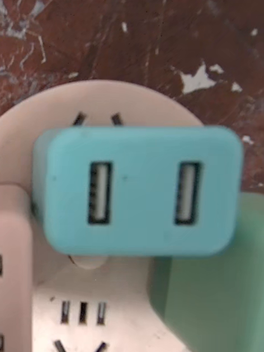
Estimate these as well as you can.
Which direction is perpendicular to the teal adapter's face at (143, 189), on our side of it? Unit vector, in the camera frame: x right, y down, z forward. [0.31, 0.09, -0.95]
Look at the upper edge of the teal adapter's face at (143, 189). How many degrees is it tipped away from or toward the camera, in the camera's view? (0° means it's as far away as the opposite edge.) 7 degrees toward.
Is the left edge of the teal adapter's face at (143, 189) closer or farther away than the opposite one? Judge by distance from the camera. Closer.
